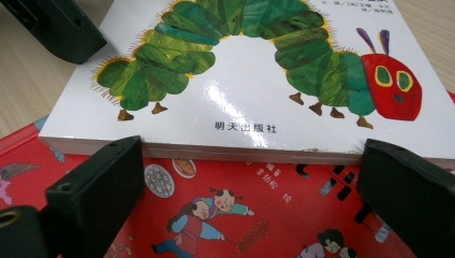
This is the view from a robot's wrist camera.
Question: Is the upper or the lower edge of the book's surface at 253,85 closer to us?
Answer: lower

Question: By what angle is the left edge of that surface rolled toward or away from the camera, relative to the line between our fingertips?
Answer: toward by 1°

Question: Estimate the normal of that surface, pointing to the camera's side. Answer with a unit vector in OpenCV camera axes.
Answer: x=0.03, y=-0.52, z=-0.85

